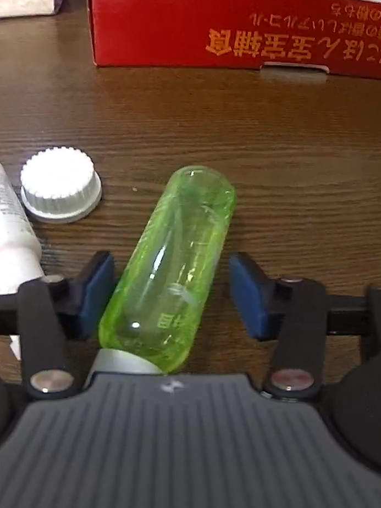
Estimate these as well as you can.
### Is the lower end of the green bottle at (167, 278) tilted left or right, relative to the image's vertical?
Left.

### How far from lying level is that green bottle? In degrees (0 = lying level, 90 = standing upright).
5°.

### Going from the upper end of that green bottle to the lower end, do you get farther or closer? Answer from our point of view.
Closer.

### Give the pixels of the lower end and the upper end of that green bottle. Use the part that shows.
(123, 386) and (209, 168)

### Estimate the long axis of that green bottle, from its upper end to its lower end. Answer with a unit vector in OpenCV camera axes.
(-0.29, 0.80, -0.53)

